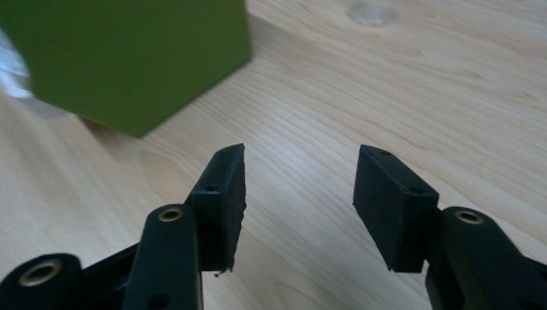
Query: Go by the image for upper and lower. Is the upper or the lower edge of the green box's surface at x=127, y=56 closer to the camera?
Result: Upper
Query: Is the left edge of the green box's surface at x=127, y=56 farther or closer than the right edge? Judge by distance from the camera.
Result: Closer
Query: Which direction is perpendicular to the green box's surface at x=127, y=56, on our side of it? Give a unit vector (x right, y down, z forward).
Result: x=0.74, y=0.54, z=-0.40
